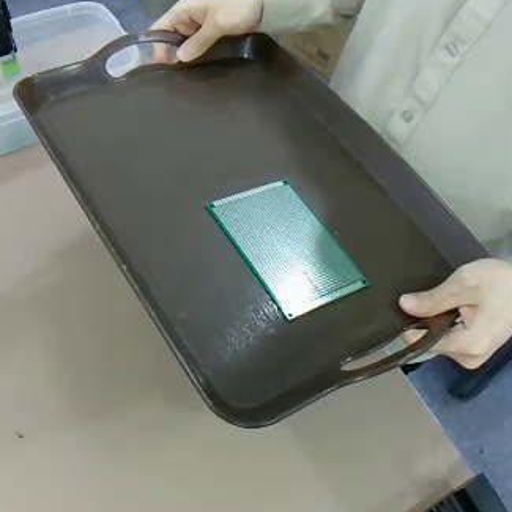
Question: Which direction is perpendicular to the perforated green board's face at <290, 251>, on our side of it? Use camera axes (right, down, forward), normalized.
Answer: [0.19, -0.59, -0.78]

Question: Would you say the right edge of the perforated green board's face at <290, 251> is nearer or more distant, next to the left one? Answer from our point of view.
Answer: More distant

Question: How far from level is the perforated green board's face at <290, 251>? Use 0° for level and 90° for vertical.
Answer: 3 deg

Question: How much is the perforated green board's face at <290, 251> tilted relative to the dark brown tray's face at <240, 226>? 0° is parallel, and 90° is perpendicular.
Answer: 0 deg

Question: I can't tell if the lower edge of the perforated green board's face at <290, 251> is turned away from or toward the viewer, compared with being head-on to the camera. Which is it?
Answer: Toward the viewer

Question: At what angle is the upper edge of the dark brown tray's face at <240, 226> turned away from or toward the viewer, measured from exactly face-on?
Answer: 40 deg away from the viewer

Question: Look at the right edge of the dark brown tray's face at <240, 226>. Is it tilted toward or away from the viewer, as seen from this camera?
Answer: Away from the viewer

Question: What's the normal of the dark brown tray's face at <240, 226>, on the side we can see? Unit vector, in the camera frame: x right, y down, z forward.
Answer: [0.19, -0.59, -0.78]

